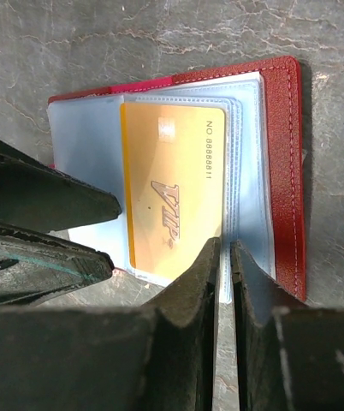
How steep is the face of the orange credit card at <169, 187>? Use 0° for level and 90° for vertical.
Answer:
1°
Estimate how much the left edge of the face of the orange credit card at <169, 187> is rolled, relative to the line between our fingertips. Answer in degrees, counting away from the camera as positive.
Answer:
31
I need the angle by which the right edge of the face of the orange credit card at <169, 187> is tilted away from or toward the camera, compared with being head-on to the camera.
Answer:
41° toward
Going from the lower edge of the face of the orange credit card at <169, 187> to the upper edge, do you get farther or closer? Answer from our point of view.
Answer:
Closer
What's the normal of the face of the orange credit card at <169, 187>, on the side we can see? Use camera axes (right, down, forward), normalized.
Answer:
[-0.64, 0.23, -0.74]
